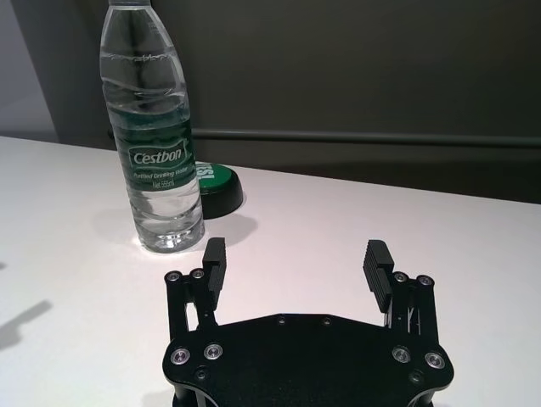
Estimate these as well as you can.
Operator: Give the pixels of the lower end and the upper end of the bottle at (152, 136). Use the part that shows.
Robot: (172, 251) and (128, 0)
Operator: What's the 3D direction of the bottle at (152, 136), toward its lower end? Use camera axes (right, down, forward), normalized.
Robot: x=0.00, y=0.88, z=0.47
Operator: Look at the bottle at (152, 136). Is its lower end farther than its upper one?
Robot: yes
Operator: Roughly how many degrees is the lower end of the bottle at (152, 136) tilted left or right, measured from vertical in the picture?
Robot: right by 10°
